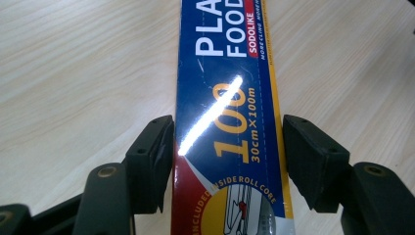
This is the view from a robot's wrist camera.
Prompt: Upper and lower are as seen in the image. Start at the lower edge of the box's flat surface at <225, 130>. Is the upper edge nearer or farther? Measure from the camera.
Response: Farther

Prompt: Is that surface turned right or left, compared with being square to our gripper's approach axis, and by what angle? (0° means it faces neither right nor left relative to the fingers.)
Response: 1 degree right

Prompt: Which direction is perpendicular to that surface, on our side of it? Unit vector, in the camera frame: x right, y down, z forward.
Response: (0.01, -0.39, -0.92)

